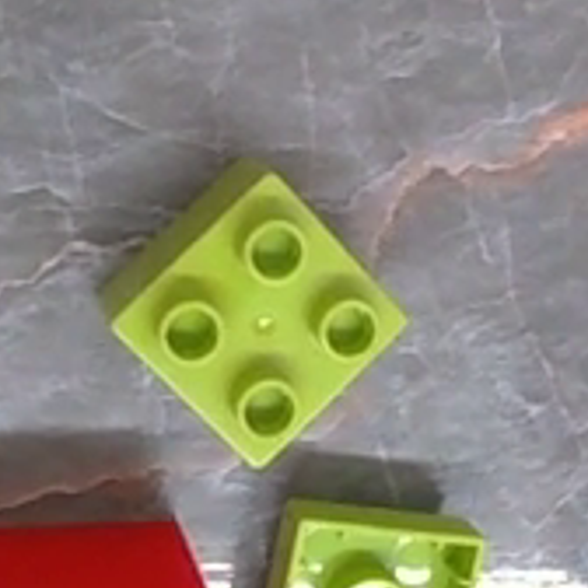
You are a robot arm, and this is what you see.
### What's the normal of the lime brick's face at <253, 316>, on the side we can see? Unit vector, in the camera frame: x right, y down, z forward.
(0.25, 0.21, -0.95)

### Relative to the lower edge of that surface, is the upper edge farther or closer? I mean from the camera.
closer

